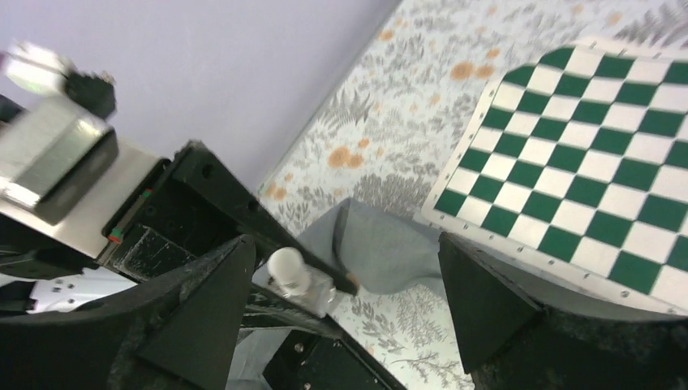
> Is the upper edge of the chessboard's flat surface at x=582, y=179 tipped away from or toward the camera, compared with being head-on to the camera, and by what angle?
Away from the camera by 27°
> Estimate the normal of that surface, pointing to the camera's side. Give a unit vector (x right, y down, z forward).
x=-0.50, y=-0.43, z=-0.75
